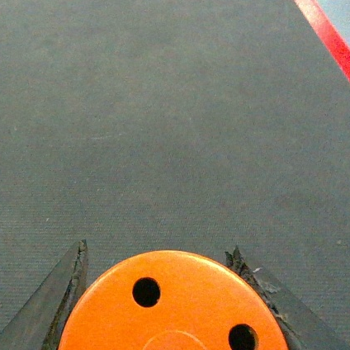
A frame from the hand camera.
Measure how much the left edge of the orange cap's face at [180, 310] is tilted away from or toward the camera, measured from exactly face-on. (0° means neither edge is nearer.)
5° toward the camera.

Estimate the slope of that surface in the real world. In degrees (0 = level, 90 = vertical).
2°.

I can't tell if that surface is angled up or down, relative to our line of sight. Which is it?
Up.

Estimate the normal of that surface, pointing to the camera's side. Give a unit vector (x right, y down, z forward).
[0.06, -0.59, -0.81]

